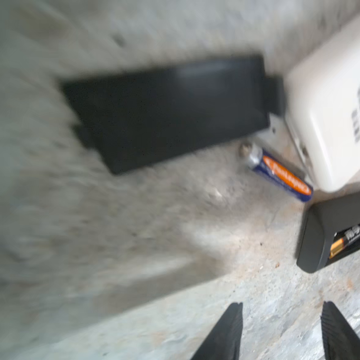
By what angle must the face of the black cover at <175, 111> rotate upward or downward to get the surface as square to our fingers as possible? Turn it upward by 6 deg
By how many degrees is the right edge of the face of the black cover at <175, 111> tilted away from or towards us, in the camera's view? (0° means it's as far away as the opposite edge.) Away from us by 8 deg
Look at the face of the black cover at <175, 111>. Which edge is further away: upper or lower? The lower edge
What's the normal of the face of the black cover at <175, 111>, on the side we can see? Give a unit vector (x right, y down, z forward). (0.16, 0.40, -0.90)
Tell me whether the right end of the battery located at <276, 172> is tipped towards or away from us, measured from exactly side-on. Away from us
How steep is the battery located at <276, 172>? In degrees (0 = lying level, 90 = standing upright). 1 deg
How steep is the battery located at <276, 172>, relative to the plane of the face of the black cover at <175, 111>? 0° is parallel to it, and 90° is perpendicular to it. 1 deg
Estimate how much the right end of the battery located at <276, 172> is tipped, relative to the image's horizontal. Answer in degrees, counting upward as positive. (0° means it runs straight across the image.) -37
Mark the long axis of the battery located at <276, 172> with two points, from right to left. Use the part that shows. <310, 198> and <240, 146>
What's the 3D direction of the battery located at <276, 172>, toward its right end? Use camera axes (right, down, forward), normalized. (0.85, 0.41, 0.32)
